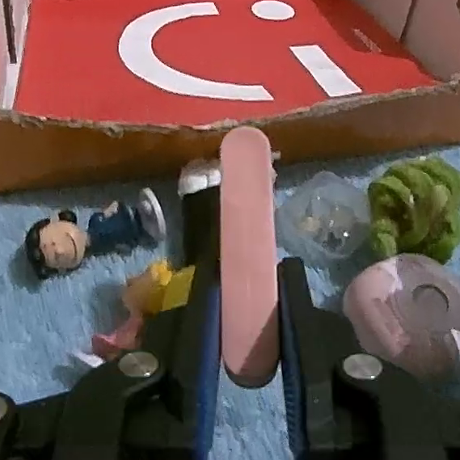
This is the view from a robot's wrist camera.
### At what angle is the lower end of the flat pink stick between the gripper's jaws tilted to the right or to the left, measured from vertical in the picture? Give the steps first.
Ends: lower x=251, y=388; upper x=247, y=127
Result: 1° right

